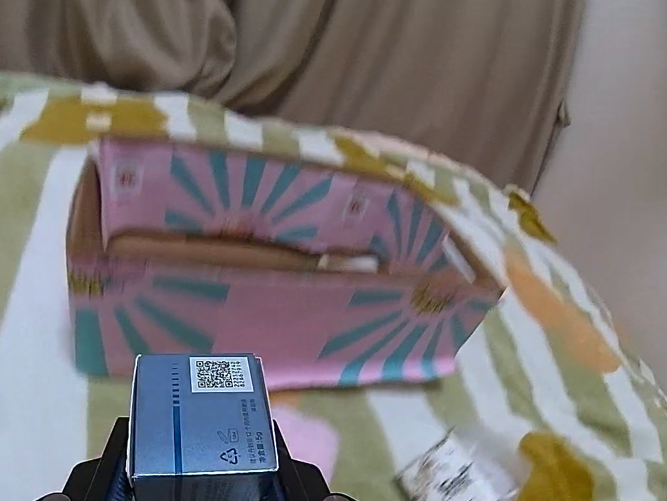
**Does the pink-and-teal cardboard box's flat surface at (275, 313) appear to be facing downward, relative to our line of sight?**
Yes

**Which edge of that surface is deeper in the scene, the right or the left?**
Right

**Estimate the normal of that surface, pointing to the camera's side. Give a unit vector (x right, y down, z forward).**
[0.36, 0.56, -0.75]

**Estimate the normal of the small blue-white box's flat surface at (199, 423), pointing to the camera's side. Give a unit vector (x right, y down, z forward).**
[0.22, -0.79, -0.57]

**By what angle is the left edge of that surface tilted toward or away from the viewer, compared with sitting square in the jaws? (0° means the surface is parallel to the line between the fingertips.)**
1 degree away

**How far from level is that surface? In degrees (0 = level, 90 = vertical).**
13 degrees

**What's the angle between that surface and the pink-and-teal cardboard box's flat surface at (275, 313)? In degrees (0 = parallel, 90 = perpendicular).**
86 degrees

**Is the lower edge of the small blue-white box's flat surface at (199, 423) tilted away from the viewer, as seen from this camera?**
No

